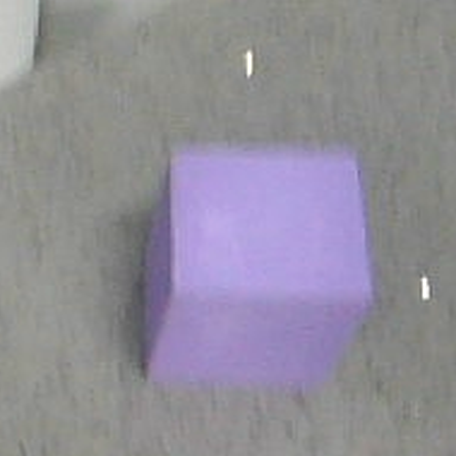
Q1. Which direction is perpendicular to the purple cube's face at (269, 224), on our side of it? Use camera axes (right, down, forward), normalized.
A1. [0.20, -0.59, -0.78]

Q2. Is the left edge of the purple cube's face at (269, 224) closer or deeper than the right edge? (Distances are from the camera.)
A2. closer

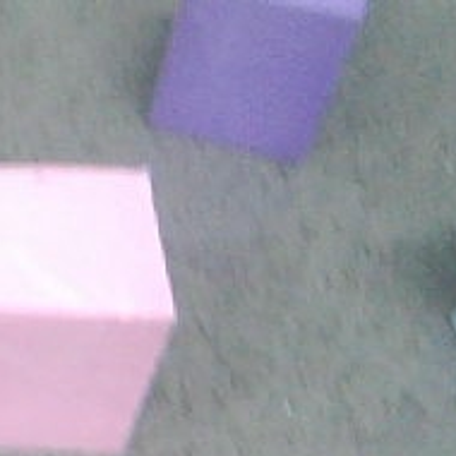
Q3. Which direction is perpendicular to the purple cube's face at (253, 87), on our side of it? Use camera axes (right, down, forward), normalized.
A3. [-0.16, 0.60, -0.78]

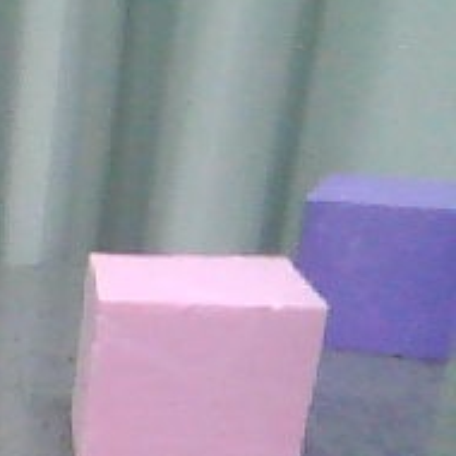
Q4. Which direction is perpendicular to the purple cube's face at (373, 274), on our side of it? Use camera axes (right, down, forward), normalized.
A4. [-0.20, 0.18, -0.96]

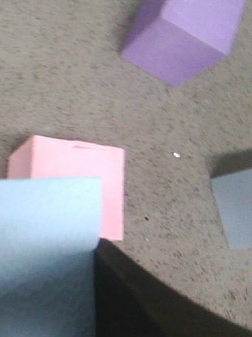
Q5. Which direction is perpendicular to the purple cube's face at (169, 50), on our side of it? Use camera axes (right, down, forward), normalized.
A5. [-0.29, 0.87, -0.39]

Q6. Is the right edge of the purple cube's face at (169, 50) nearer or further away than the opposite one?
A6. nearer

